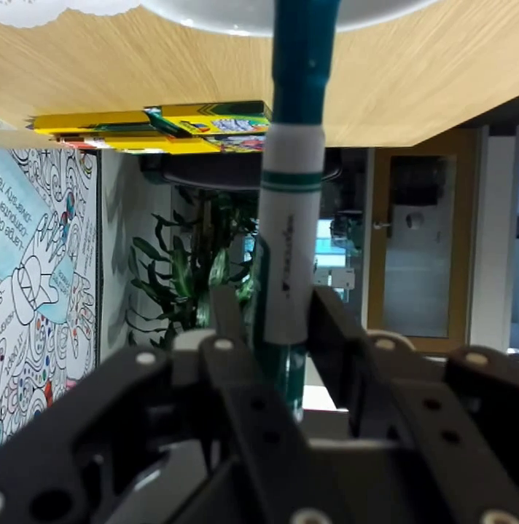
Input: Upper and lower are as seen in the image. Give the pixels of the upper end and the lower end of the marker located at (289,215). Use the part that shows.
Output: (307,0) and (274,415)
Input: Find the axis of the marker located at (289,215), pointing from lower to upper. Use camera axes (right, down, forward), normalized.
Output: x=0.06, y=-0.97, z=-0.23
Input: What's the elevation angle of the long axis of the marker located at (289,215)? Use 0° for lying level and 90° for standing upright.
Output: 82°
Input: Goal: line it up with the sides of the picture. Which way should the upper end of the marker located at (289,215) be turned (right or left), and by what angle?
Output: Turn it left by 5°
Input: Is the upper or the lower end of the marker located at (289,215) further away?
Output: The lower end
